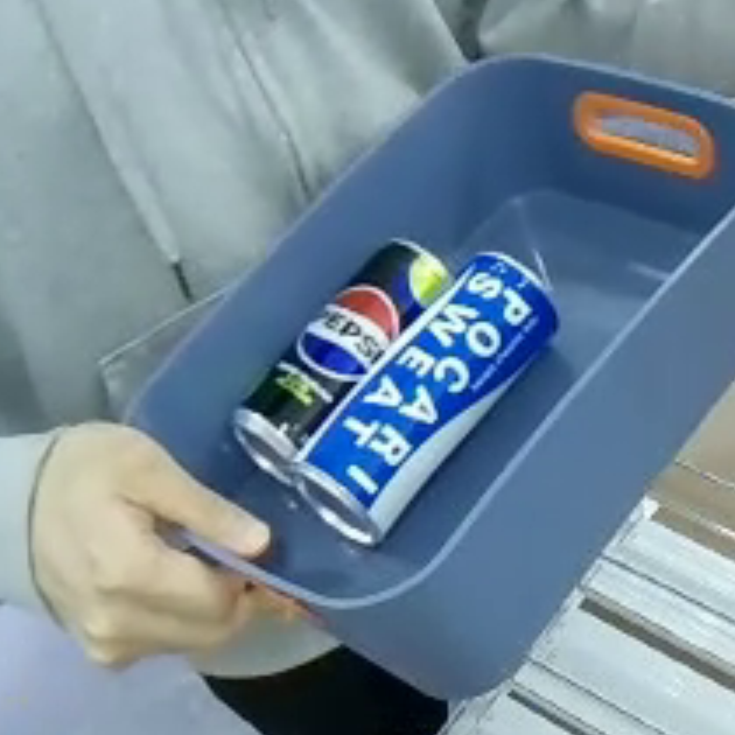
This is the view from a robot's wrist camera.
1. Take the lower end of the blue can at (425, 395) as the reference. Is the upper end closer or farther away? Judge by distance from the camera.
farther away
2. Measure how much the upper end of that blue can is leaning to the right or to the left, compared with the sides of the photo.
40 degrees right
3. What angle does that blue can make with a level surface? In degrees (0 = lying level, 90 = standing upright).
4 degrees
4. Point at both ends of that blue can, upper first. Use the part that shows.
(530, 273) and (325, 522)
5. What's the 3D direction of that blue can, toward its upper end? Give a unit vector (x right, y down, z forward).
x=0.62, y=-0.71, z=0.34
